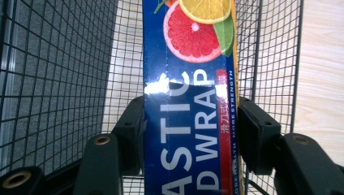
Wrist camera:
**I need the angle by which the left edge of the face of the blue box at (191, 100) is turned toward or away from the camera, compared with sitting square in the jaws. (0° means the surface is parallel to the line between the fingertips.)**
2° away from the camera

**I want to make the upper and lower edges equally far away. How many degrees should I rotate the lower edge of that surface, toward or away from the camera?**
turn it 3° away from the camera

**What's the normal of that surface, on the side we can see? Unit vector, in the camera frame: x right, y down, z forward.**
[-0.04, -0.07, -1.00]

